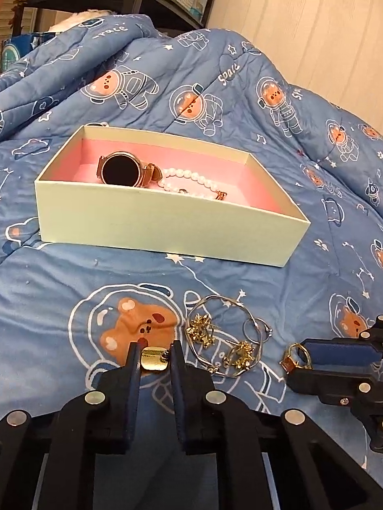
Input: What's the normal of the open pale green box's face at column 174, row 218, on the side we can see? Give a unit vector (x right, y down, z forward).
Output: (0.14, 0.66, -0.74)
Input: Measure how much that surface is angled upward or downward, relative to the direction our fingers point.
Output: Down by 32°.
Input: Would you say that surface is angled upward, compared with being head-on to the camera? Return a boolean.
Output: False
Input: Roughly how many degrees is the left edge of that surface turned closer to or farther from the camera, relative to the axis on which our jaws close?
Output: Closer by 3°.
